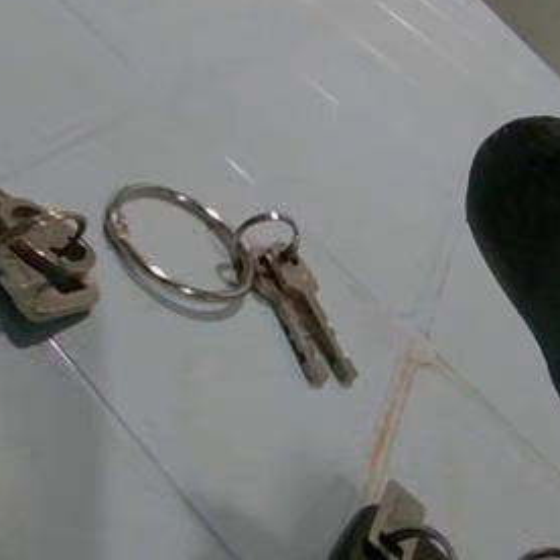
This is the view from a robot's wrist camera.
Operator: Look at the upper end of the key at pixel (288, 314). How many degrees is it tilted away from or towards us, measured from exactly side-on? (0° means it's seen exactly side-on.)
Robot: 28° away.
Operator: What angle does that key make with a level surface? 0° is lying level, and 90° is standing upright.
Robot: 3°.
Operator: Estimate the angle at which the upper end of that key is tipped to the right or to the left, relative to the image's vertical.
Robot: 26° left.
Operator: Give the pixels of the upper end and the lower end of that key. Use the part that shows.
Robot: (255, 249) and (322, 384)
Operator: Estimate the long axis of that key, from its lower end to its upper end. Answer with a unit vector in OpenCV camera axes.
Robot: (-0.39, -0.78, 0.50)
